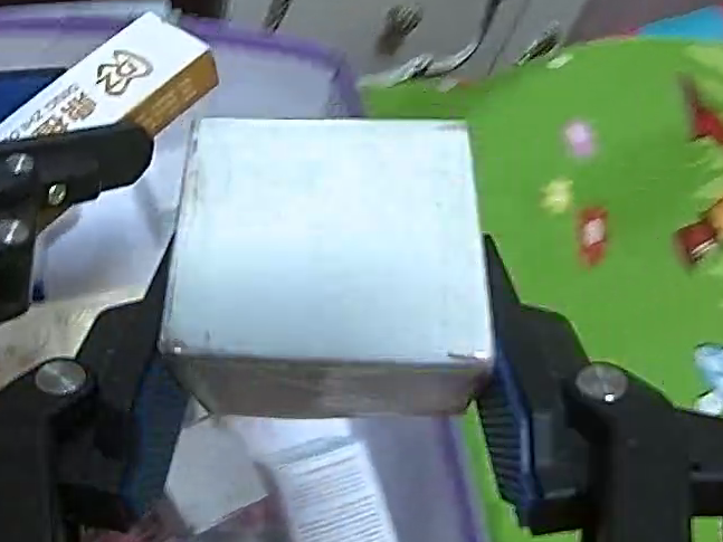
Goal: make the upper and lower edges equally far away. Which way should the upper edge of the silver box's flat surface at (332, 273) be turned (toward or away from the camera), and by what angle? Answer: Turn it toward the camera by 22°
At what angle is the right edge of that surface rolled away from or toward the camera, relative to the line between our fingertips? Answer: Toward by 1°
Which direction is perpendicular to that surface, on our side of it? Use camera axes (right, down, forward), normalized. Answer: (0.02, -0.37, -0.93)
